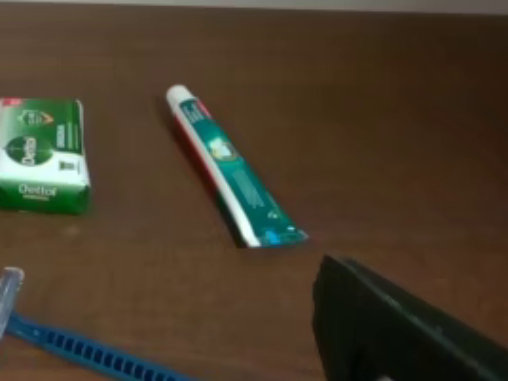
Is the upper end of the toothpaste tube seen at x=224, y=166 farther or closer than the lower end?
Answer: farther
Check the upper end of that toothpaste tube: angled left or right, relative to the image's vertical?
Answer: left
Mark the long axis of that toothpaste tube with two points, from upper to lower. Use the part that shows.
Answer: x=172, y=87 and x=281, y=252
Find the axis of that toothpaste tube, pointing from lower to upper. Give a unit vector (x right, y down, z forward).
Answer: (-0.44, -0.69, 0.57)
